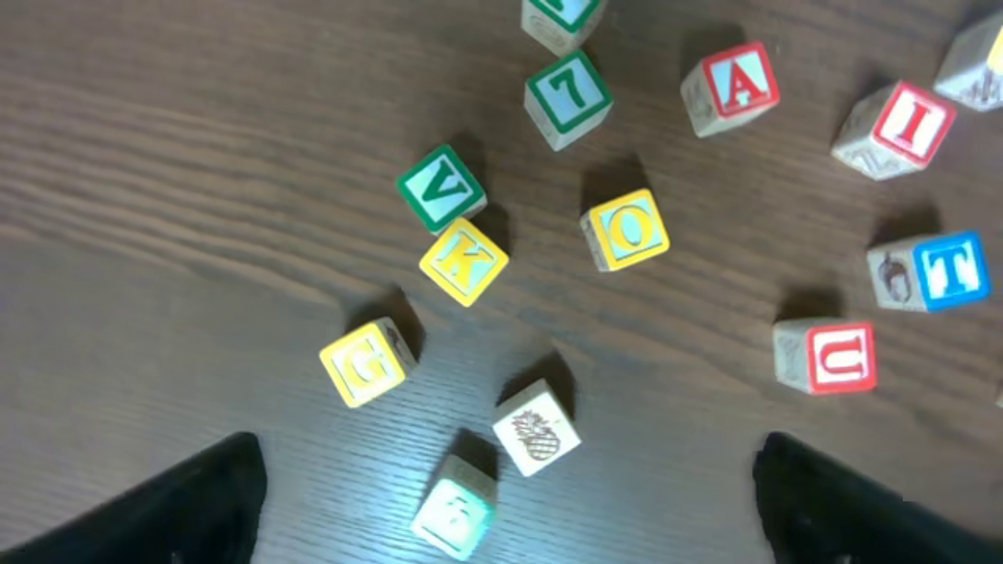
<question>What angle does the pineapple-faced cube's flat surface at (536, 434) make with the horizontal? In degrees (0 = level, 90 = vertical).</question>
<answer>2 deg</answer>
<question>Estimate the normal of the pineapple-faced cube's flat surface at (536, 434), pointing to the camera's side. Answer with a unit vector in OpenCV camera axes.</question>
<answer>x=0.00, y=0.05, z=-1.00</answer>
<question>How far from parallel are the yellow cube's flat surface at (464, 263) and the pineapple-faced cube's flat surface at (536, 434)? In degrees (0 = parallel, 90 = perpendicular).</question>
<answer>2 deg</answer>
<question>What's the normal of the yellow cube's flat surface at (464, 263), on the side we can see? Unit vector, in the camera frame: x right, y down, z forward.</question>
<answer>x=0.00, y=0.01, z=-1.00</answer>
